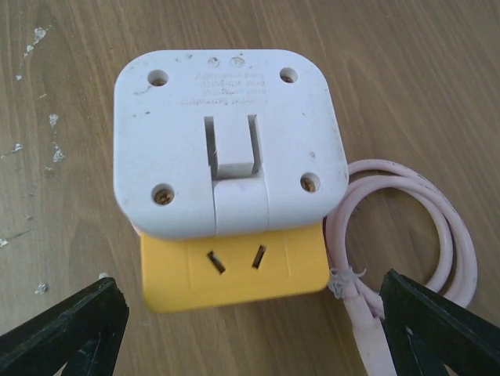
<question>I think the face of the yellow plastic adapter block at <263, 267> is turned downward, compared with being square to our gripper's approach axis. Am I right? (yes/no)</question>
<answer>no</answer>
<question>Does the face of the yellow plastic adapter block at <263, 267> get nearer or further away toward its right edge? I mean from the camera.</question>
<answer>further away</answer>
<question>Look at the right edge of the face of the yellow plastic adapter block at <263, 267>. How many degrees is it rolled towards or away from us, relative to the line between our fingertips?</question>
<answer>away by 8 degrees</answer>
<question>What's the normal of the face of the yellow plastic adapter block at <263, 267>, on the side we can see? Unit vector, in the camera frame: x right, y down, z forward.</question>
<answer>x=0.13, y=-0.21, z=-0.97</answer>
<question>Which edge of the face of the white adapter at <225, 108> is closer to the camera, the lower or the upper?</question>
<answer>lower</answer>
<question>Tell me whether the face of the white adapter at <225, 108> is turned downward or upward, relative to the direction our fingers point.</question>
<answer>up</answer>
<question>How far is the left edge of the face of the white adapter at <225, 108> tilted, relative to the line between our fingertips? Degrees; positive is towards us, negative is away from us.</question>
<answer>8</answer>
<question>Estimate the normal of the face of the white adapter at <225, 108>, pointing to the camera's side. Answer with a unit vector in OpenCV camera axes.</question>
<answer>x=0.13, y=-0.30, z=-0.94</answer>
